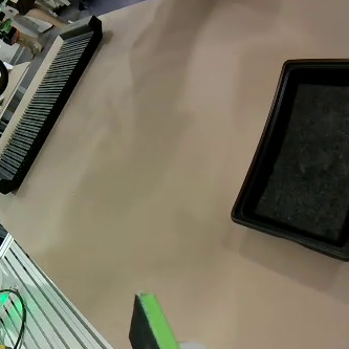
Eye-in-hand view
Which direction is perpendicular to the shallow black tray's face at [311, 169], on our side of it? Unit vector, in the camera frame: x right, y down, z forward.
[-0.60, -0.46, -0.65]
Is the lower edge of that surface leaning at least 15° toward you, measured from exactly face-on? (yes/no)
Yes
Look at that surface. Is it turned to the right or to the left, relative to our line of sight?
To the left
